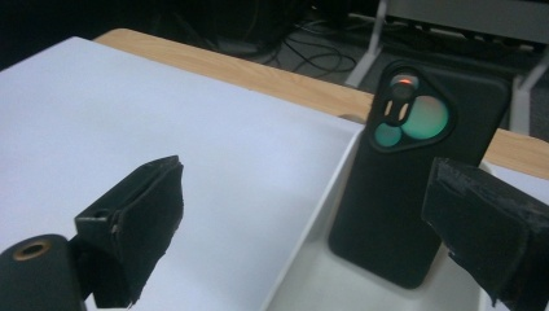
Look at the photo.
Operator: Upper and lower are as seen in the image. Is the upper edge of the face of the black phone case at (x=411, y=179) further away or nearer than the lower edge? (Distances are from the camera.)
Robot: Nearer
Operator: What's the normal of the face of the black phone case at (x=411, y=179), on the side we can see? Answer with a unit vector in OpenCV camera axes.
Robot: [-0.40, 0.23, -0.89]
